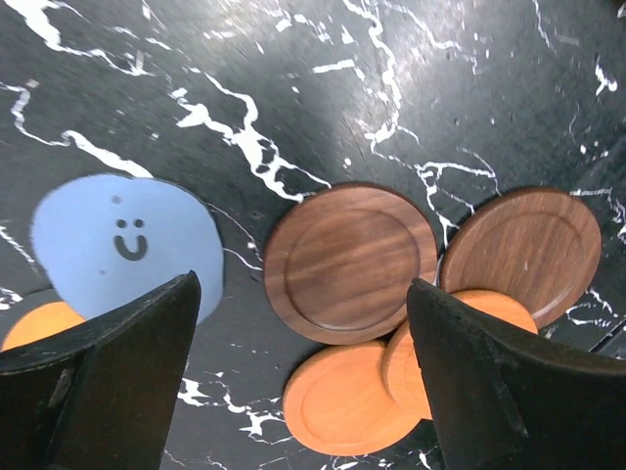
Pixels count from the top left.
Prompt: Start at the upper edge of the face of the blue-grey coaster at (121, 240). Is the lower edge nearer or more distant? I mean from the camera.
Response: More distant

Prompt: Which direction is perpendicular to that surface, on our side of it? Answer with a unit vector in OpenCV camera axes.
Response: [0.12, 0.39, -0.91]

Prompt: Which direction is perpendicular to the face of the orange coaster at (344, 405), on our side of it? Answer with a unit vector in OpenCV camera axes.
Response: [0.13, 0.39, -0.91]

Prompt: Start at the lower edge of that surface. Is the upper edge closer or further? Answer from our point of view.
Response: Closer

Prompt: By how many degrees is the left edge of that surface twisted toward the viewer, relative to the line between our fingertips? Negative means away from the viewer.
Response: 7

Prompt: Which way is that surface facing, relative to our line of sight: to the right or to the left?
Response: To the right

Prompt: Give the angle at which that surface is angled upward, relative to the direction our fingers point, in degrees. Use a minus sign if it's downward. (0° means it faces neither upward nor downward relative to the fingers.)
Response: 26

